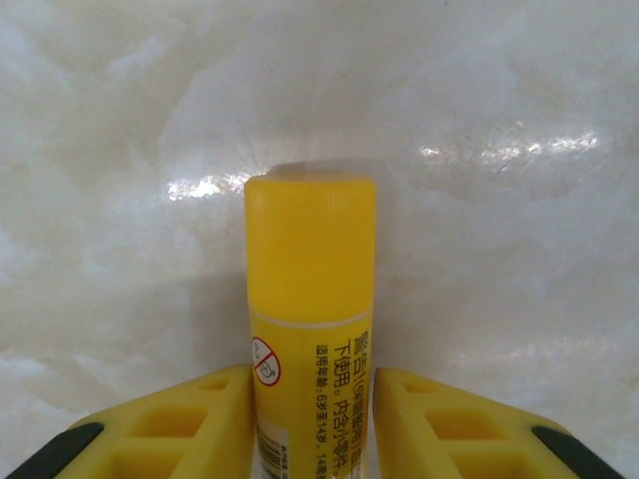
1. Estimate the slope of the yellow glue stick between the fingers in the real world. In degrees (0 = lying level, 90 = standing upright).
2 degrees
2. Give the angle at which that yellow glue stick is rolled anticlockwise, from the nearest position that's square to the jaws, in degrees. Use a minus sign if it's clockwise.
-1
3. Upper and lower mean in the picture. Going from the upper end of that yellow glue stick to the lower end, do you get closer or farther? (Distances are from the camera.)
farther
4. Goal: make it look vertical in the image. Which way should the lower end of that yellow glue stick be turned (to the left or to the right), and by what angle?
turn it 1 degree right
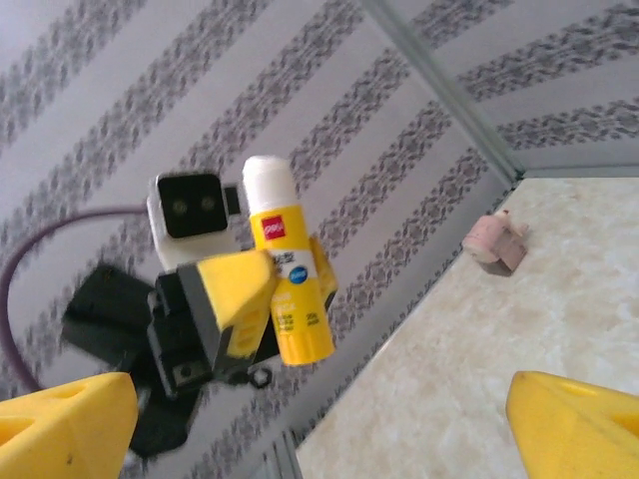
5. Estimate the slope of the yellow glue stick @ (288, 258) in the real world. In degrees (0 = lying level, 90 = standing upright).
51 degrees
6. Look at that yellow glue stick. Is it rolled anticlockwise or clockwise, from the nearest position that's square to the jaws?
anticlockwise
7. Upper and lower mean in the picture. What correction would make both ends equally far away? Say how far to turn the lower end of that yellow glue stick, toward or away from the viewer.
0 degrees
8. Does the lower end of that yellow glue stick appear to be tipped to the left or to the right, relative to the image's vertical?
right
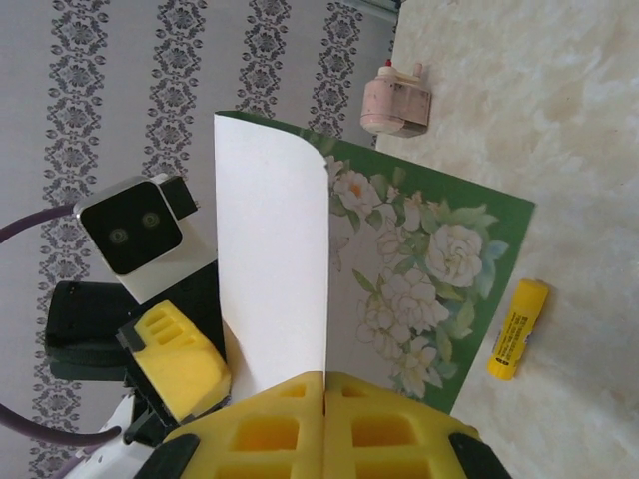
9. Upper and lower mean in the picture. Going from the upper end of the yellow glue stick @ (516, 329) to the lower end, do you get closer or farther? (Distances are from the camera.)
farther
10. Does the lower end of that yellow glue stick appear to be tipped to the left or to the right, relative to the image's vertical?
left
